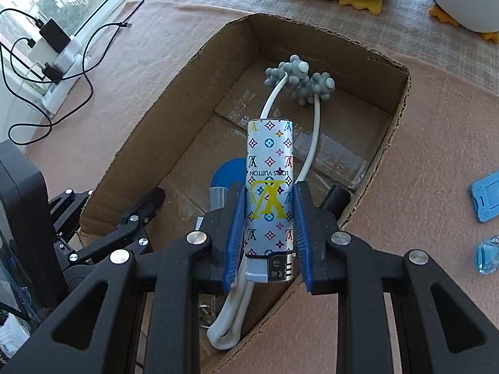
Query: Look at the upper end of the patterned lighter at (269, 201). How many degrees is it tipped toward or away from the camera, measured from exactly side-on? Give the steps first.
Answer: Ends: upper (271, 119); lower (267, 282)
Axis, lower to upper (right, down, forward): (0.04, -1.00, 0.09)
Result: away by 2°
